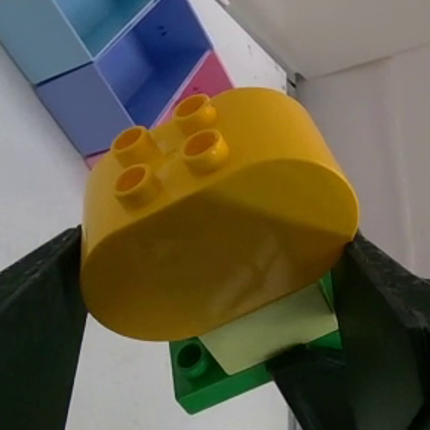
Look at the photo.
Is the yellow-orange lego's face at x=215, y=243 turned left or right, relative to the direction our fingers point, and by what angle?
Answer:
11 degrees right
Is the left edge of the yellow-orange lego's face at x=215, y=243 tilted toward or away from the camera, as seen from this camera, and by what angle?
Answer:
11 degrees toward the camera
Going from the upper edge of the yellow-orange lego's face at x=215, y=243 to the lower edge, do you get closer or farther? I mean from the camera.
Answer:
farther
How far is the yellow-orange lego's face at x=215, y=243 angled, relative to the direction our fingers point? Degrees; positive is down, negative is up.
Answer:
-18
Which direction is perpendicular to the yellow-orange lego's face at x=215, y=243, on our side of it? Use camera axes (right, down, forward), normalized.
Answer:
[0.15, 0.59, -0.79]
